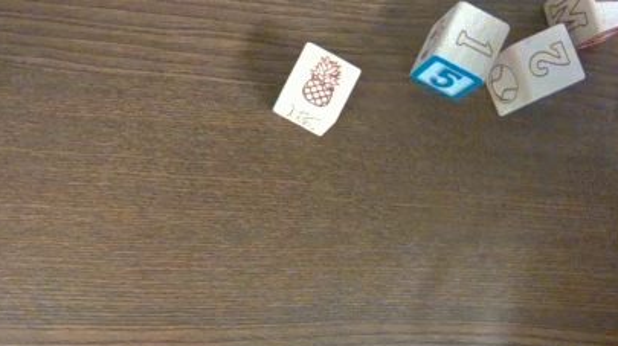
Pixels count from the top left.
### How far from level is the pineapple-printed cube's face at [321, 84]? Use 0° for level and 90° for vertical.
2°

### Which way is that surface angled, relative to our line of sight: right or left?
Right

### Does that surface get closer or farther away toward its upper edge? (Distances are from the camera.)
Farther away

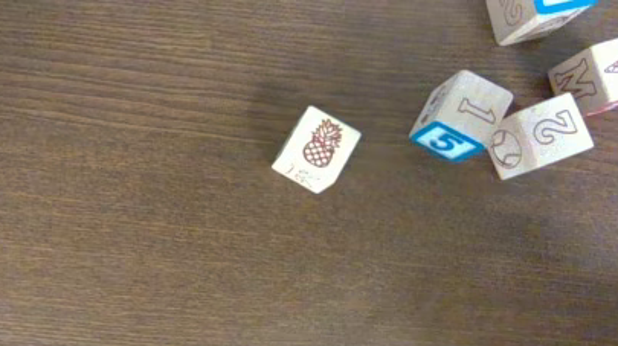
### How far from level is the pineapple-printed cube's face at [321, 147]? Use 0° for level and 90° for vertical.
2°

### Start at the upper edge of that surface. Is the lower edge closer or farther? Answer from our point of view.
Closer

